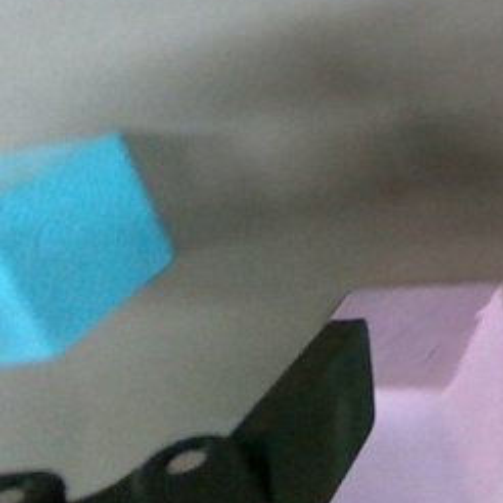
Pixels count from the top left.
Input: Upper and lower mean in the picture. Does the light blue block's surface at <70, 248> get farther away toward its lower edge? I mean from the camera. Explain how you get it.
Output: Normal (right, down, forward): x=0.84, y=-0.19, z=-0.52
Result: No
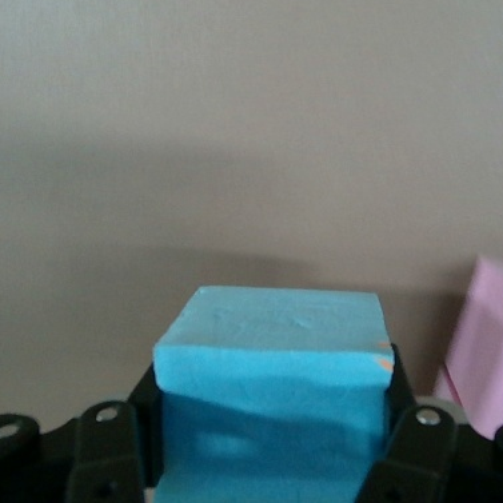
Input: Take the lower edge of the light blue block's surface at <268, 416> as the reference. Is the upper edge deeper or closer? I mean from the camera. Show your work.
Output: Normal (right, down, forward): x=-0.12, y=0.22, z=-0.97
Result: Closer
